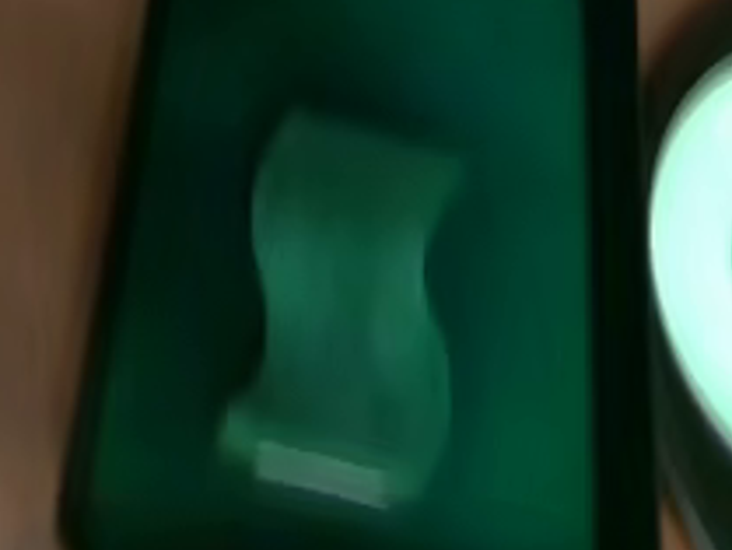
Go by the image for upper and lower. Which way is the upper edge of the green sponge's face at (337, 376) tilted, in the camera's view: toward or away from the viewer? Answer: away
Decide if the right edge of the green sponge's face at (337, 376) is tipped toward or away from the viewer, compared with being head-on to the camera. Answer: away
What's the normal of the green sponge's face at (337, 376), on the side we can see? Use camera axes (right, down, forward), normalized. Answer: x=0.20, y=-0.29, z=-0.93
